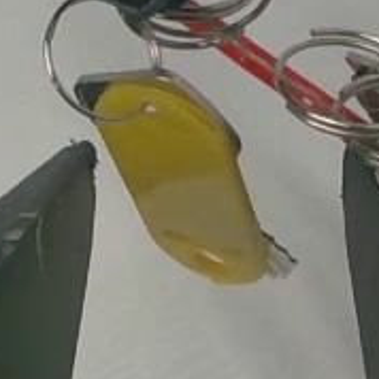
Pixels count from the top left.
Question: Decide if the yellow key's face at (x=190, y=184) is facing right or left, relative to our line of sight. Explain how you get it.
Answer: Normal (right, down, forward): (-0.31, 0.73, -0.61)
Result: left

